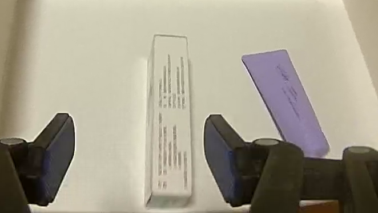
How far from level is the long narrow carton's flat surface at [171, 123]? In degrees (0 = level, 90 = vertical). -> 2 degrees
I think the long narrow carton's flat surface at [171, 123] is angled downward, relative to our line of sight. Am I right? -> no
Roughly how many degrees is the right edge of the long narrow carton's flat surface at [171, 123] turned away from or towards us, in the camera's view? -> away by 7 degrees
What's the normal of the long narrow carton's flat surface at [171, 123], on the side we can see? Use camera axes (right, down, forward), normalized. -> [0.15, -0.45, -0.88]
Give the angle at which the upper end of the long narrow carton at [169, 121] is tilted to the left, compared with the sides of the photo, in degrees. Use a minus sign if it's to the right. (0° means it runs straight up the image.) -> -1
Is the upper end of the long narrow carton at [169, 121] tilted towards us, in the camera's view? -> no
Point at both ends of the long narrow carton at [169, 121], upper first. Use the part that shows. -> [170, 35] and [168, 208]
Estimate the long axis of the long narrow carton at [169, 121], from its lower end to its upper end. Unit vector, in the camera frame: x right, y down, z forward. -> [-0.02, -0.89, 0.45]
